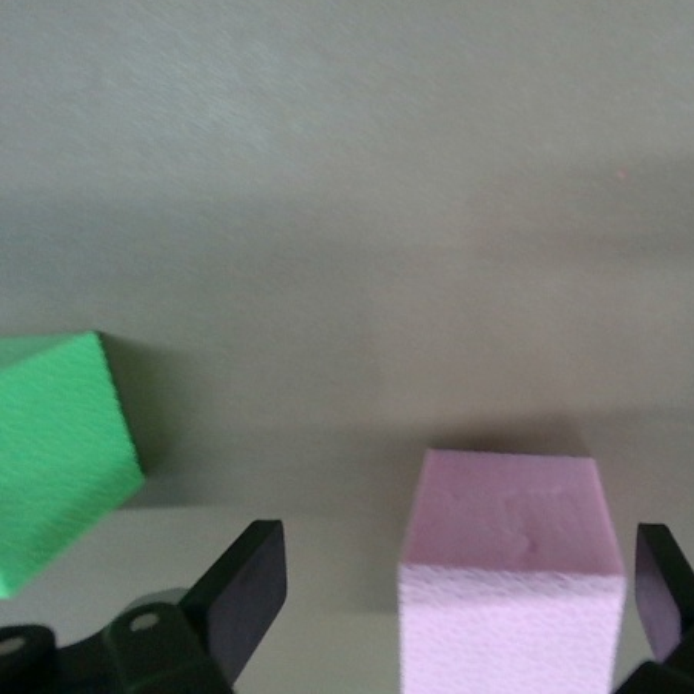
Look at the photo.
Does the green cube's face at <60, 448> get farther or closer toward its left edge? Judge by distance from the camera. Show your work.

Normal (right, down, forward): (0.93, -0.08, -0.35)
Result: Closer

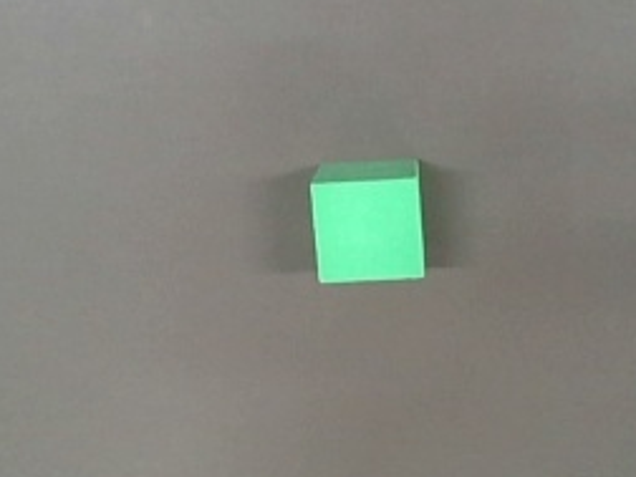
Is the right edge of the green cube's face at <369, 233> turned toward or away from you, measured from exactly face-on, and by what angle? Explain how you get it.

Normal (right, down, forward): (-0.07, 0.25, -0.96)
Result: 1 degree toward

